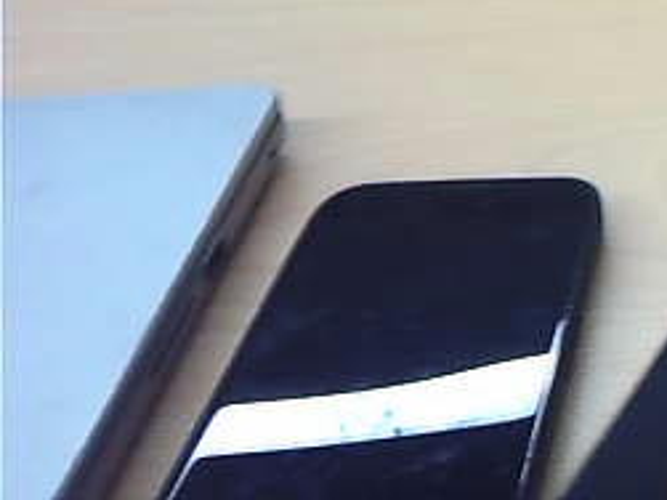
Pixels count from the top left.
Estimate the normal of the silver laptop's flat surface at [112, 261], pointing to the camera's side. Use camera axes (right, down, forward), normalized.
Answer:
x=-0.22, y=-0.74, z=-0.63
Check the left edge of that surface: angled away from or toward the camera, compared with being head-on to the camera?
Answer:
Away.
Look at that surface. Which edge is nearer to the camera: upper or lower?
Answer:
Lower.
